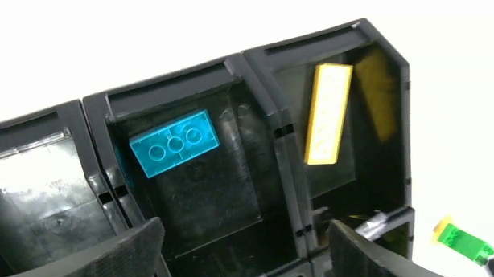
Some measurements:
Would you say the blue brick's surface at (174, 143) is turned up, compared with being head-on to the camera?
no
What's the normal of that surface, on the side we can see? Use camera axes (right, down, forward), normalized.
[0.35, 0.17, -0.92]
